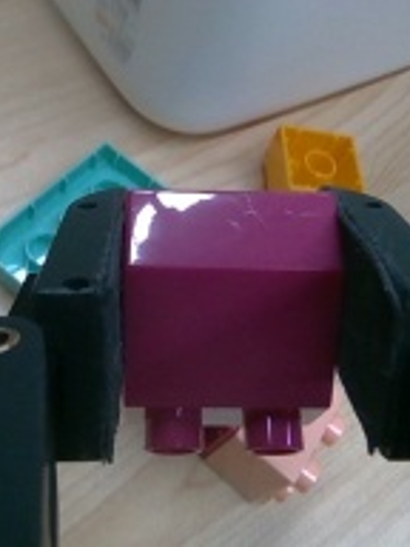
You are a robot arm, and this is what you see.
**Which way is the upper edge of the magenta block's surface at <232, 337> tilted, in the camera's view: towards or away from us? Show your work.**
Normal (right, down, forward): (0.03, 0.39, -0.92)
Result: Towards us

